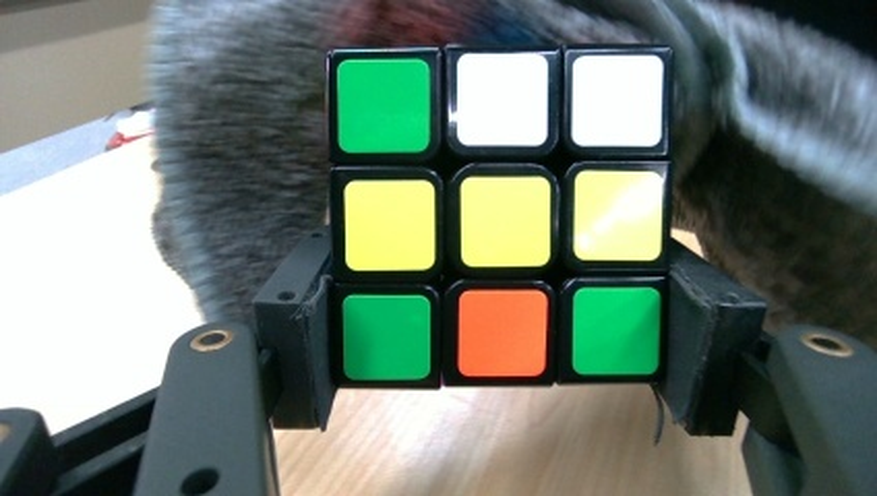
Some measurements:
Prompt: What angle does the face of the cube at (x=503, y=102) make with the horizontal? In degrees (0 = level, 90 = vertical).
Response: 62°

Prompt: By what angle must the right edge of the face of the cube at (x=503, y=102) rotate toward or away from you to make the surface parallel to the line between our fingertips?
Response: turn it 1° away from me

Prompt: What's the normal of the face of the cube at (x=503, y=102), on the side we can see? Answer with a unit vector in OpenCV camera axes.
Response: x=-0.02, y=0.19, z=-0.98

